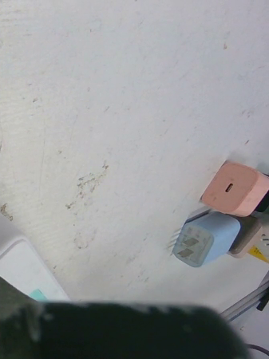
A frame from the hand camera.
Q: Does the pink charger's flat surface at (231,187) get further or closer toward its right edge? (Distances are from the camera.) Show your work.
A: Normal (right, down, forward): x=-0.41, y=-0.11, z=-0.90
Result: closer
